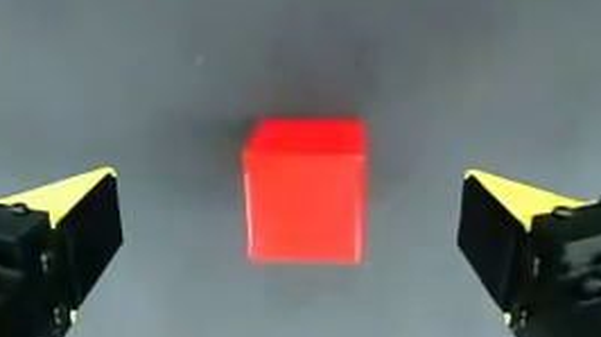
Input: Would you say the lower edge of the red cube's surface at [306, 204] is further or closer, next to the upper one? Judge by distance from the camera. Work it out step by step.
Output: Normal (right, down, forward): (-0.07, 0.37, -0.92)
Result: further
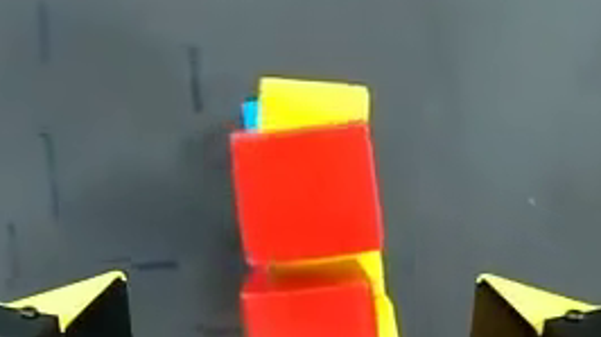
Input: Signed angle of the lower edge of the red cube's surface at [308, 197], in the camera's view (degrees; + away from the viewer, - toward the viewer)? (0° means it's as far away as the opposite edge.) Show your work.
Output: Normal (right, down, forward): (0.02, 0.01, -1.00)
Result: 4
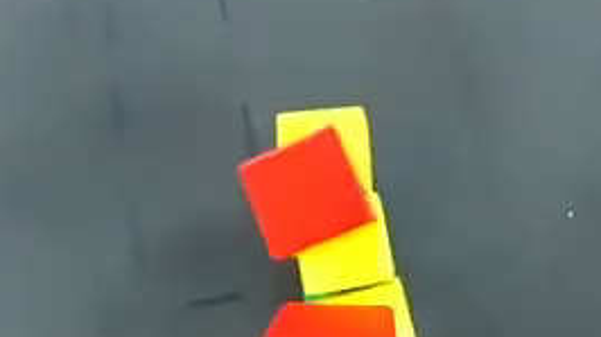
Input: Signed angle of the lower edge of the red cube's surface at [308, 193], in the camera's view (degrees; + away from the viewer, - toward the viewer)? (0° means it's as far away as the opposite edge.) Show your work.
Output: Normal (right, down, forward): (-0.19, -0.14, -0.97)
Result: -5
